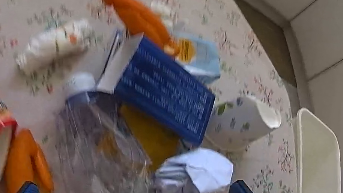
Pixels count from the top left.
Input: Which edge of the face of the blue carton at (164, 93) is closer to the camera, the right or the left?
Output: left
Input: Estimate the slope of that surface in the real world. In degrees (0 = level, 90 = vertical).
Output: 24°
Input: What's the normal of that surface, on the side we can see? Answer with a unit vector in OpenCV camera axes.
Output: (0.68, -0.03, -0.73)
